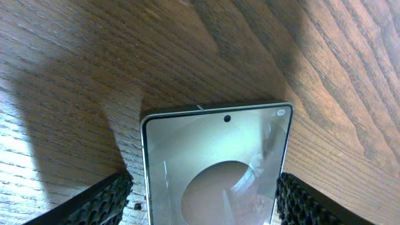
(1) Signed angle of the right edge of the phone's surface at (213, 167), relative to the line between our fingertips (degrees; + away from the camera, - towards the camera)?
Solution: 19
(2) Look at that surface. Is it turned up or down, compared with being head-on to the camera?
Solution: down
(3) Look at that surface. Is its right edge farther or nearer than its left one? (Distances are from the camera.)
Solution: farther
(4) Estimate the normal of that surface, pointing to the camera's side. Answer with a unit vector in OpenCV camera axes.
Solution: x=0.32, y=0.35, z=-0.88
